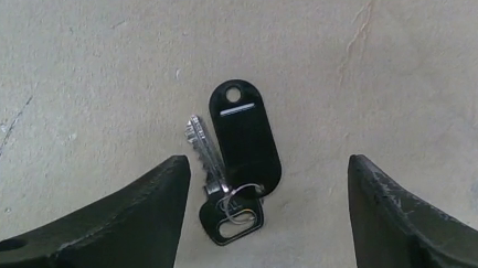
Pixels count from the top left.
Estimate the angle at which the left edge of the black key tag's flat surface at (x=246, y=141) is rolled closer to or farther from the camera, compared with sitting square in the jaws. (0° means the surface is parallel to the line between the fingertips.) closer to the camera by 16 degrees
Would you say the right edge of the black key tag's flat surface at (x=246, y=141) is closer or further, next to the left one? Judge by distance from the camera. further
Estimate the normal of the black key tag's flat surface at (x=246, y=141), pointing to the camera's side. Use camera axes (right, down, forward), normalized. [0.17, -0.04, -0.98]
